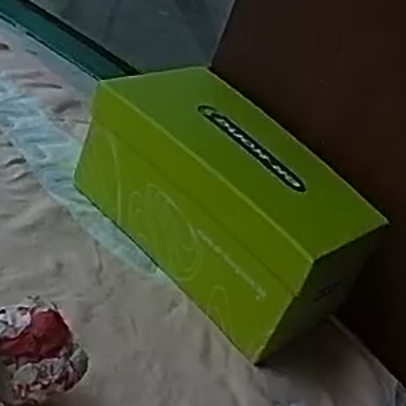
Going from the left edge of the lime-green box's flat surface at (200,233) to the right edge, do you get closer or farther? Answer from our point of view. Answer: Closer.
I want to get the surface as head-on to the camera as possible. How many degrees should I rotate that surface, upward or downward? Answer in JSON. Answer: {"turn": "up", "degrees": 13}
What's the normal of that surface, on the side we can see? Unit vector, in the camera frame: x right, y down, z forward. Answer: (-0.57, 0.16, -0.80)
